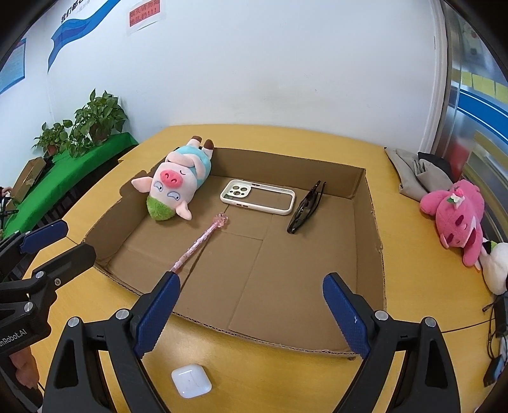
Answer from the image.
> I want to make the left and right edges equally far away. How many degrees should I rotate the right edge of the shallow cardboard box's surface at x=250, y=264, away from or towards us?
turn it away from us by 2°
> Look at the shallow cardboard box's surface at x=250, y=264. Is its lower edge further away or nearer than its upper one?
nearer
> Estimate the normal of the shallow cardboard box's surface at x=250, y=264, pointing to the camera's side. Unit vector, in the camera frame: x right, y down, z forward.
[-0.02, -0.75, -0.67]
